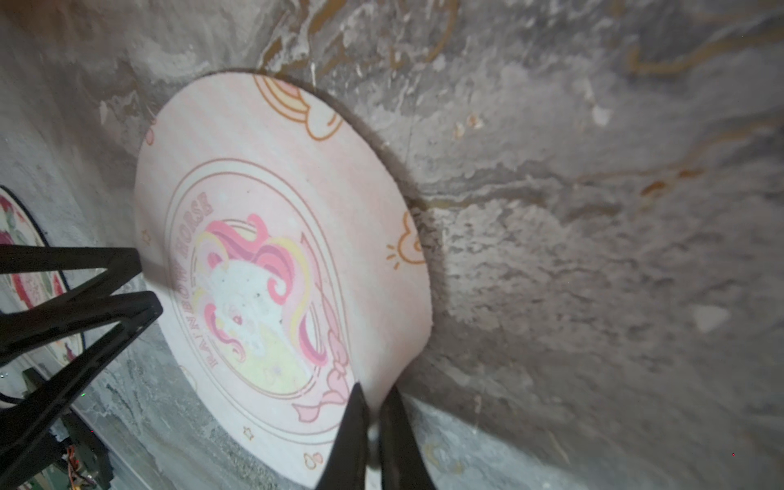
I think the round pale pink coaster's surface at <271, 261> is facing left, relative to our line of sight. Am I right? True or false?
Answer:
True
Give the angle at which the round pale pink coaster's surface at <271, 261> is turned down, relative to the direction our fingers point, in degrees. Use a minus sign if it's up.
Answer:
-10
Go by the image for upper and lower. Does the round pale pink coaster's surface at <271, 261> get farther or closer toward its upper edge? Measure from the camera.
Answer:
Closer
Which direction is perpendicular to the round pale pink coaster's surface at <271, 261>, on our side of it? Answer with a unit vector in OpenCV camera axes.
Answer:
x=-0.40, y=0.26, z=-0.88
